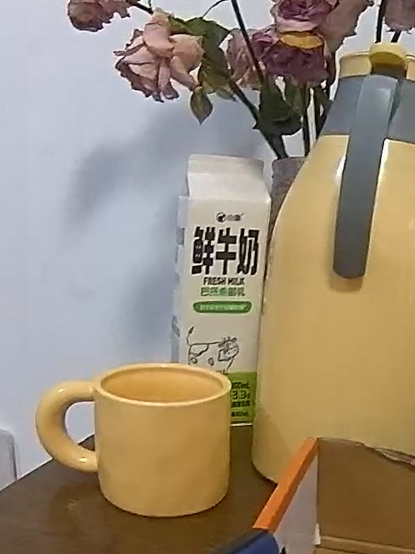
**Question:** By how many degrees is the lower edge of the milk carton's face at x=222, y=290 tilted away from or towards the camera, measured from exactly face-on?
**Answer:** Away by 7 degrees.

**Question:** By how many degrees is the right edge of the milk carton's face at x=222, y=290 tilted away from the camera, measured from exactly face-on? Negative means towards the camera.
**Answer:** 8

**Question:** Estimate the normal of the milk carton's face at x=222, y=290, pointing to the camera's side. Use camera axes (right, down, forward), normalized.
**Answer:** [0.12, 0.11, -0.99]

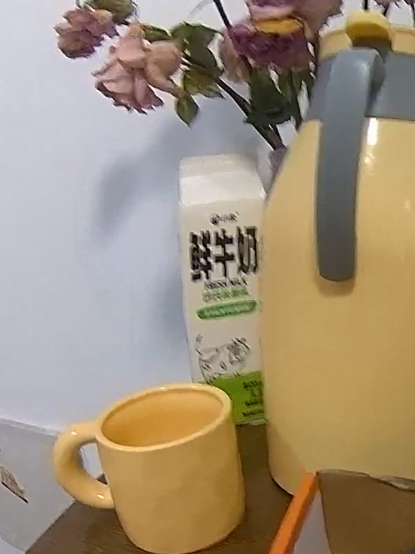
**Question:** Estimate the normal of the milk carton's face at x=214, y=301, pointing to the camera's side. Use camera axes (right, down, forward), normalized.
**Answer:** [0.03, 0.15, -0.99]

